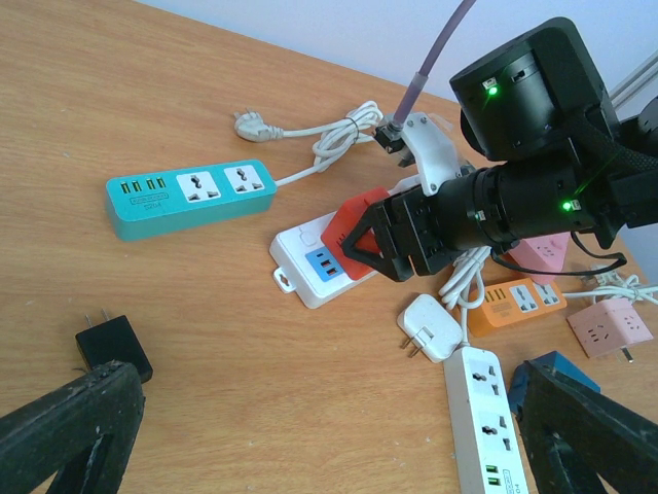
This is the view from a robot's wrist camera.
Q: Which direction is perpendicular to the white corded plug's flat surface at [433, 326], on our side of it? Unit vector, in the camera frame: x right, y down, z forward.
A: [0.36, -0.53, -0.77]
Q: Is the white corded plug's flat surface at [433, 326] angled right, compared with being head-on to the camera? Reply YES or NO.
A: YES
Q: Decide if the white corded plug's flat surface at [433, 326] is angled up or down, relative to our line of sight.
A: Up
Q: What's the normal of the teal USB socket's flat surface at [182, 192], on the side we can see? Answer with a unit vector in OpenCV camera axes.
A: [0.41, -0.53, -0.74]
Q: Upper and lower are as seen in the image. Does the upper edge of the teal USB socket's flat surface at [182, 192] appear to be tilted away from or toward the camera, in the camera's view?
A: Away
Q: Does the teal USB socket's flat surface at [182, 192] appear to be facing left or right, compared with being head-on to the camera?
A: Right
